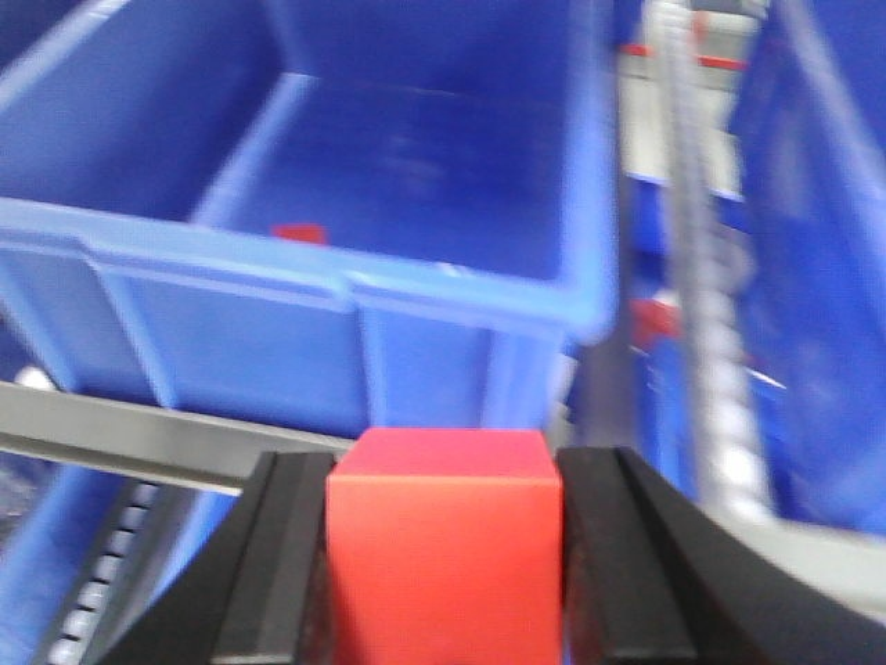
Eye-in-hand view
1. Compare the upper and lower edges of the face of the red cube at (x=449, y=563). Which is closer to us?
Upper.
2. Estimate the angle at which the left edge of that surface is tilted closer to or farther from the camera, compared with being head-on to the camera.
2 deg closer.
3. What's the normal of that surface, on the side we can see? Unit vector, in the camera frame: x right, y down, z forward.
x=0.02, y=0.20, z=-0.98
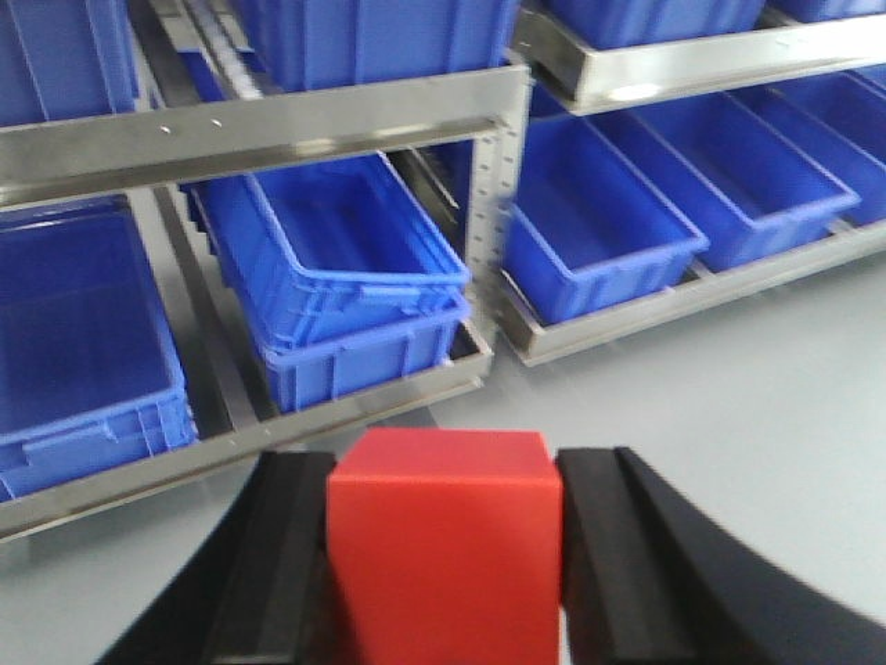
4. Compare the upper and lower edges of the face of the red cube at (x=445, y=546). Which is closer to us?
Upper.
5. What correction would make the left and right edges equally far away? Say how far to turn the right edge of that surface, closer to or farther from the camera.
Turn it 7 deg closer to the camera.
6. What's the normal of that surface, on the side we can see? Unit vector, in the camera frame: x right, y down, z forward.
x=0.09, y=0.35, z=-0.93
